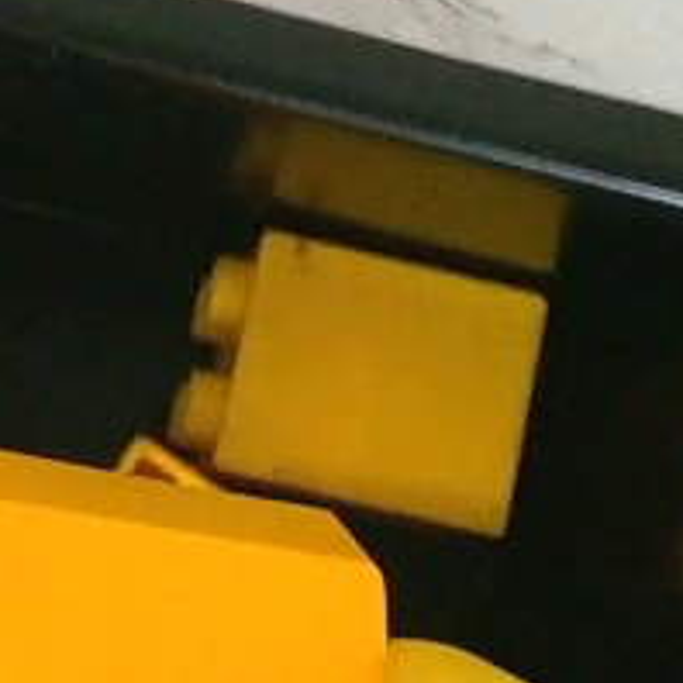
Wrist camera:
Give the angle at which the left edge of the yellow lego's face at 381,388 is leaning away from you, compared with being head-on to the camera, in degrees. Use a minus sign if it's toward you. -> -11
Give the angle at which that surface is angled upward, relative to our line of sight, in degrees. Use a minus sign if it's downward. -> 4
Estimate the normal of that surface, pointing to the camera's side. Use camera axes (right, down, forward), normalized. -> x=0.17, y=-0.11, z=-0.98
